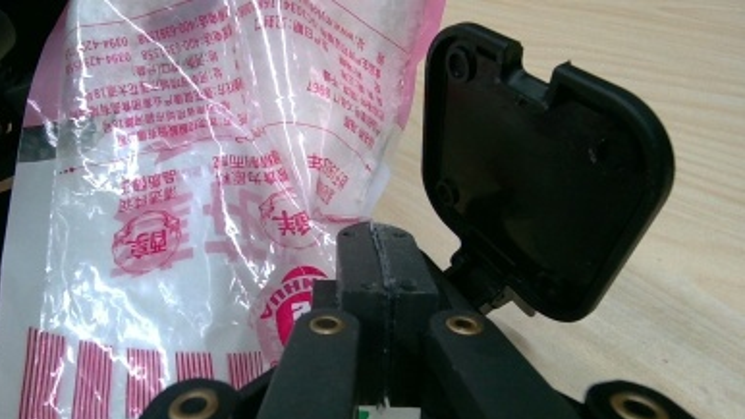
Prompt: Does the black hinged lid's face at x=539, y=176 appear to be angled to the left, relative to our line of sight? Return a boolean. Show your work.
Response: Normal (right, down, forward): x=-0.86, y=0.41, z=-0.30
Result: true

